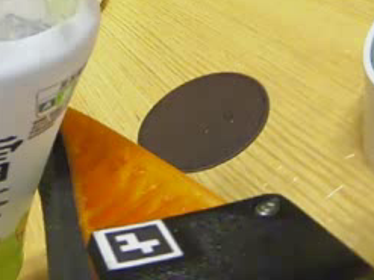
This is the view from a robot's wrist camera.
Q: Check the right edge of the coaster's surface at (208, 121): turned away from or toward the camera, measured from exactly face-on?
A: Toward the camera
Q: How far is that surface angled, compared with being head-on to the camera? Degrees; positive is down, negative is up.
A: -30
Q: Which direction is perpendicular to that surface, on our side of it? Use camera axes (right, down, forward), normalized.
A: [-0.32, -0.46, -0.83]
